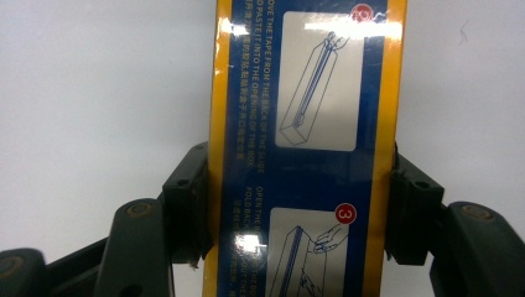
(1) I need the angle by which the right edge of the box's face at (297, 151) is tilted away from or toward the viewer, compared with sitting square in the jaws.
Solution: Toward by 5°
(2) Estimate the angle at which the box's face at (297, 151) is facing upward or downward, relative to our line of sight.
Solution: Down by 5°
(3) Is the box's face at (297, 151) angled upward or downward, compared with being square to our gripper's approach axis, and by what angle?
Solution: Up by 14°
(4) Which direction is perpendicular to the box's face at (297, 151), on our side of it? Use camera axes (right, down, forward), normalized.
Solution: (-0.07, 0.07, -0.99)
